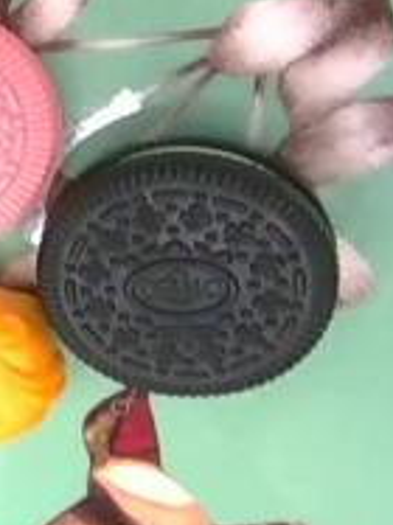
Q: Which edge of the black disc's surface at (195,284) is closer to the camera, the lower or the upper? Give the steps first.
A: Normal (right, down, forward): [0.02, 0.46, -0.89]
Result: The upper edge.
